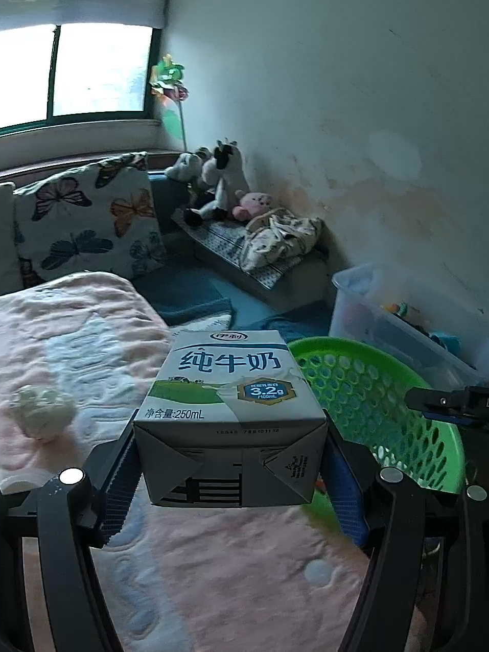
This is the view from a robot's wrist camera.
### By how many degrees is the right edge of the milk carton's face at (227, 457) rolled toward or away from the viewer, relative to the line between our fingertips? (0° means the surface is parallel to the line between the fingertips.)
0°

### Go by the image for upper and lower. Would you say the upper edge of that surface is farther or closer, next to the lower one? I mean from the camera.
Closer

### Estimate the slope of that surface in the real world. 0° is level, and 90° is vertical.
66°

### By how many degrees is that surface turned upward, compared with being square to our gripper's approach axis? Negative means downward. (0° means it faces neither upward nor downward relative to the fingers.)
2

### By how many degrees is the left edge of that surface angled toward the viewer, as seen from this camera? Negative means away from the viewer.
1

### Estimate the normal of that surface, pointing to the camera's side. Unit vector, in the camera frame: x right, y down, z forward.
x=0.07, y=0.21, z=-0.98

